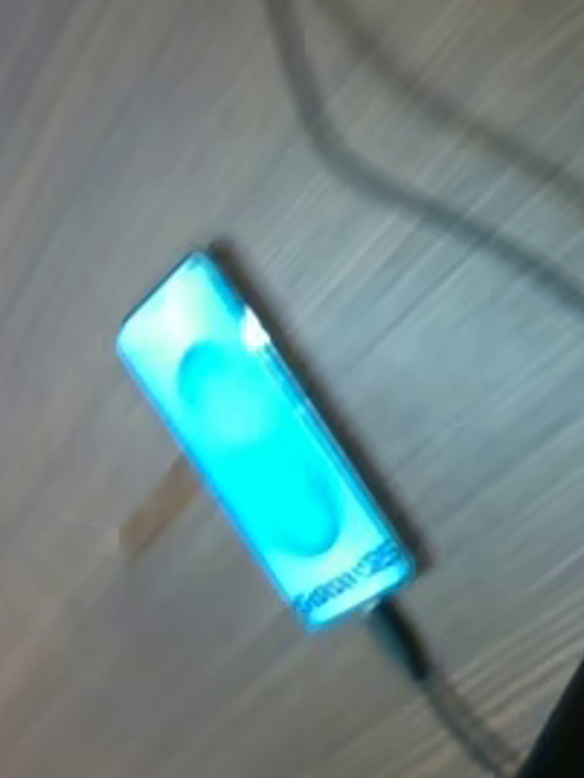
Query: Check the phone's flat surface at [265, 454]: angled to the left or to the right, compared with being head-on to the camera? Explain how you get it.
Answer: Normal (right, down, forward): x=-0.68, y=0.33, z=-0.66
Result: To the left.
